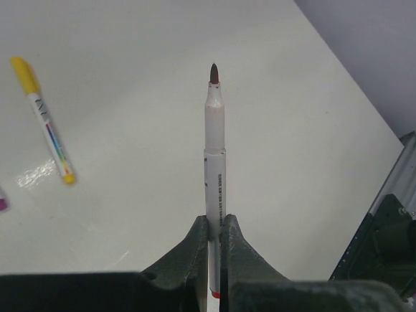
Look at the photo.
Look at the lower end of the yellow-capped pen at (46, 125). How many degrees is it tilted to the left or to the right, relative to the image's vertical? right by 22°
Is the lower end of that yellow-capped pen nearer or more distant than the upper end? nearer
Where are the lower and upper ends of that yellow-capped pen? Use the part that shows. (70, 184) and (18, 57)
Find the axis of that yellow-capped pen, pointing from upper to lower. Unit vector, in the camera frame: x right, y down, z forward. [0.41, 0.89, -0.18]
